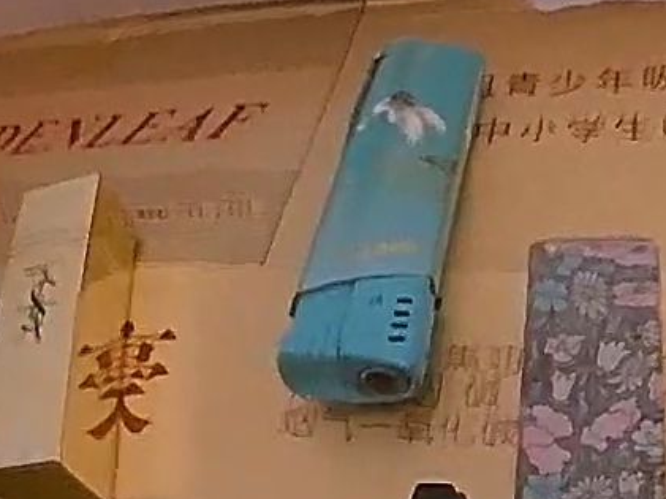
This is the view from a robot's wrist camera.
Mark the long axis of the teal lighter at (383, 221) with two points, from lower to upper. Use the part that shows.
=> (346, 407) and (425, 37)
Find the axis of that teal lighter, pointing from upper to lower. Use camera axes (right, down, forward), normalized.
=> x=-0.19, y=0.75, z=-0.64
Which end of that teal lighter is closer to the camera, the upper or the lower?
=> the lower end
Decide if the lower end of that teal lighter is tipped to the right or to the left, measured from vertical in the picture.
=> to the left
